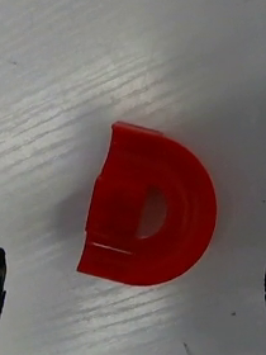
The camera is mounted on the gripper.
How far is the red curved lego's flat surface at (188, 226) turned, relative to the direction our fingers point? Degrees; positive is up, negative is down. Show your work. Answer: Normal (right, down, forward): x=-0.08, y=0.05, z=-1.00
Fingers: x=0.04, y=-0.74, z=0.67
Result: 45
